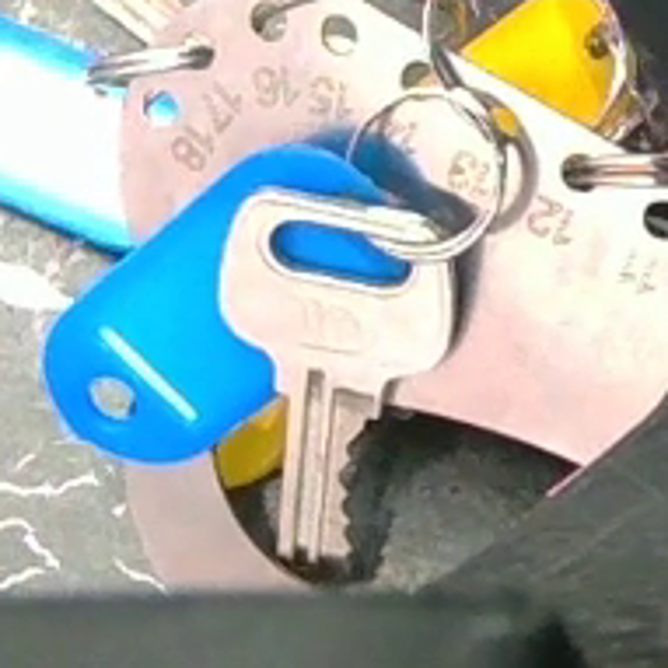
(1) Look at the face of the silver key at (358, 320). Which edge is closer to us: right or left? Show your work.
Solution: Normal (right, down, forward): [-0.31, 0.56, -0.77]
Result: right
